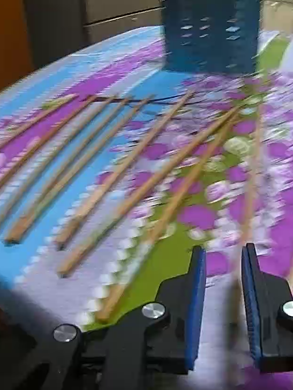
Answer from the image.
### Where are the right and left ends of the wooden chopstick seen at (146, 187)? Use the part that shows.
(239, 104) and (59, 275)

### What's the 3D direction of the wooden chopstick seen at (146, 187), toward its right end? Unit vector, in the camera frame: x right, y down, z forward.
(0.63, -0.61, 0.49)

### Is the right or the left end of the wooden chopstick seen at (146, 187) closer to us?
left

